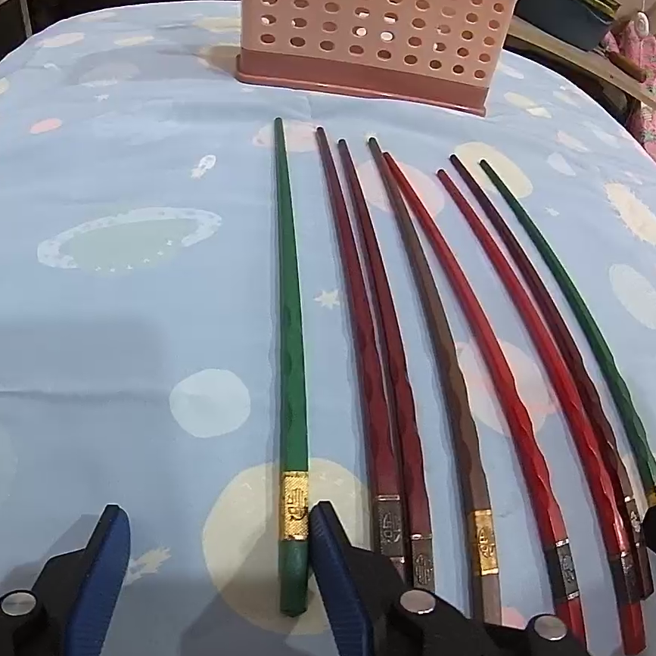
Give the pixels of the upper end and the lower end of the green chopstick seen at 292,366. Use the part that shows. 277,118 and 291,616
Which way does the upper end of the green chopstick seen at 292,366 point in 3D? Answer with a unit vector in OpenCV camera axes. [-0.07, -0.80, 0.60]
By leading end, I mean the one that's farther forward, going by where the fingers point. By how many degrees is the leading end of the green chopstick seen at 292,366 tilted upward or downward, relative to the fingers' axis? upward by 46 deg
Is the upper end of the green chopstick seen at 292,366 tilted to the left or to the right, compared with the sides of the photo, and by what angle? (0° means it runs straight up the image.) to the left by 2 deg
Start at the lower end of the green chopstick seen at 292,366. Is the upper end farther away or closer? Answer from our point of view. farther away
